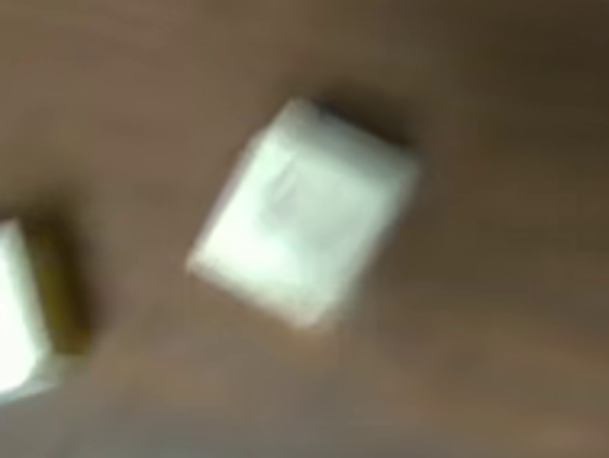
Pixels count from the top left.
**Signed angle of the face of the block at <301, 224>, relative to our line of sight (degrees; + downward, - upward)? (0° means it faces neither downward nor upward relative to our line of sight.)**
-10

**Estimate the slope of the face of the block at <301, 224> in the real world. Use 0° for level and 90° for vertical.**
1 degree

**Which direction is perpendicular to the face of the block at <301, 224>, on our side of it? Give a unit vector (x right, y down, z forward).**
[-0.04, -0.17, -0.98]

